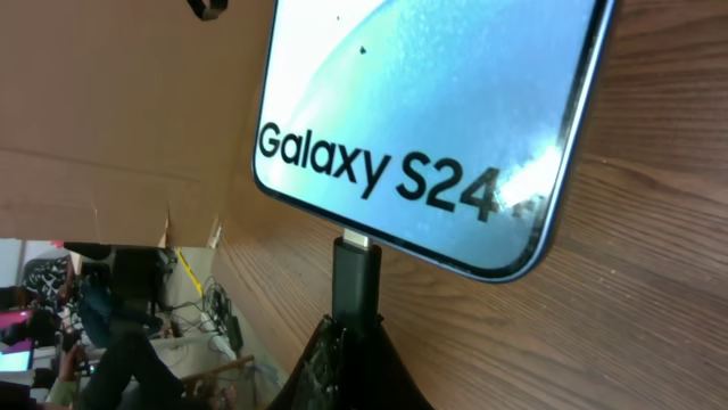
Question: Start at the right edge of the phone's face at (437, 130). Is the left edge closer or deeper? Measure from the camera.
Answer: Deeper.

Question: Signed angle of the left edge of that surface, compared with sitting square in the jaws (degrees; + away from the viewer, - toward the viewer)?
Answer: 37

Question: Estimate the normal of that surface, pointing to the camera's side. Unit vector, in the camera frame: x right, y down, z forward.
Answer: (-0.60, -0.01, -0.80)

